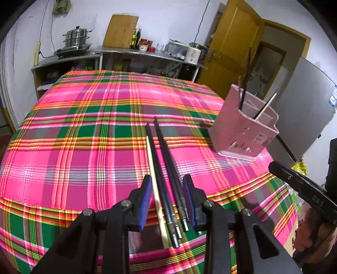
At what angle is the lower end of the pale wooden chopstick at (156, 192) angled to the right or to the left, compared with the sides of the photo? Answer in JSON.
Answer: {"direction": "right", "degrees": 10}
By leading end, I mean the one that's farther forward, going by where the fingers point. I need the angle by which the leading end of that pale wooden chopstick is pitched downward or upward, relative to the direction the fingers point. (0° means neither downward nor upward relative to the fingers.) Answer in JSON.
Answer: {"direction": "up", "degrees": 34}
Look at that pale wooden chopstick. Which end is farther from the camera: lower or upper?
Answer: Upper
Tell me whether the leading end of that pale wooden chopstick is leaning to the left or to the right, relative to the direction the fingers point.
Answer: Left
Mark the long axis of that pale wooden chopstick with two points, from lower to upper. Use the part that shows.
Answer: (167, 248) and (147, 135)
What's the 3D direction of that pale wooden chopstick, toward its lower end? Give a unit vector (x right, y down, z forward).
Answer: (0.21, 0.71, -0.68)
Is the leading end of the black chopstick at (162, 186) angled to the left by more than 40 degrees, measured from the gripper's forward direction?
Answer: No
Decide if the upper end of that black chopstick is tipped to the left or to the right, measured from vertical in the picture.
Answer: Left
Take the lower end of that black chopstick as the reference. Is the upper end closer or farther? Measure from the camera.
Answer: Farther
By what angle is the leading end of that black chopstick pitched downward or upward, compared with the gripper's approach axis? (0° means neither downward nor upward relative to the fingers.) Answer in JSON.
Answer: {"direction": "up", "degrees": 34}
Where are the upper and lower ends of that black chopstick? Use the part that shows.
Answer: (147, 122) and (178, 247)
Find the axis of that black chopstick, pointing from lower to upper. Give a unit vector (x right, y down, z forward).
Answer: (-0.25, -0.70, 0.67)
